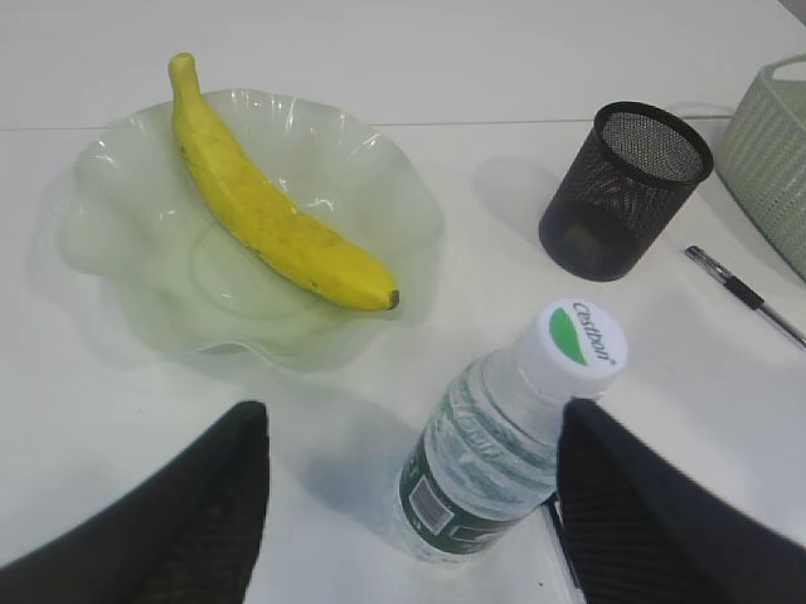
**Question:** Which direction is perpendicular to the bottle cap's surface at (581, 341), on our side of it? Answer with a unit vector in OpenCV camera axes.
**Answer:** x=0.19, y=-0.56, z=-0.80

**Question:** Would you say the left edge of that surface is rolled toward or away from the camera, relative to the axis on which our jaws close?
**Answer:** toward the camera

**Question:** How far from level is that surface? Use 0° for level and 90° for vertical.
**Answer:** 2 degrees

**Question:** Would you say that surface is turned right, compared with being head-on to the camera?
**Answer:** yes

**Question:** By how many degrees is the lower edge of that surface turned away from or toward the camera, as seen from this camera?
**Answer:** toward the camera by 35 degrees

